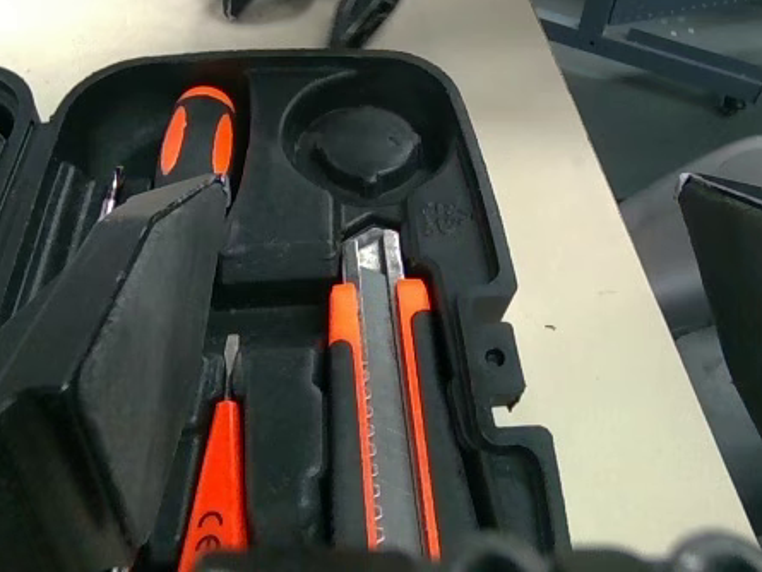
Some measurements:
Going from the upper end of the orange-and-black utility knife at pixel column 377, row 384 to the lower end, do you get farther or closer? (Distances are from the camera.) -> Closer
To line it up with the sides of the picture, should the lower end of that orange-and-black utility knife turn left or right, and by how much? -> Turn it 2° left
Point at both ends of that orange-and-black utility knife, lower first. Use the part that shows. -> column 385, row 561 and column 371, row 228
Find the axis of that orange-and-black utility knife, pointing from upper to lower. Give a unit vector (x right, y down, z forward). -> (0.04, 0.81, -0.58)
